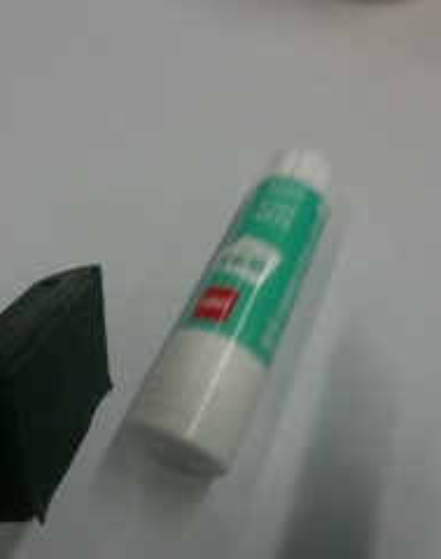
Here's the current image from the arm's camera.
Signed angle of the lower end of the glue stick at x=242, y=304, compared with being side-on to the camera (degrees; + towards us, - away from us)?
32
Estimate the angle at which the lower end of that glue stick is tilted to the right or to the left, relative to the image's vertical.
To the left by 23°.
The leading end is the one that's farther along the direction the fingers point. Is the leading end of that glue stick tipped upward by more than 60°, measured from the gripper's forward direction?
Nope.
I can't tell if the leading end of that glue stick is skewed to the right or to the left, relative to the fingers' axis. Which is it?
To the right.
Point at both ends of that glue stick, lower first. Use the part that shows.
x=173, y=464 and x=308, y=149
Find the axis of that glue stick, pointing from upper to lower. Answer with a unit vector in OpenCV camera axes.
(-0.37, 0.78, -0.51)
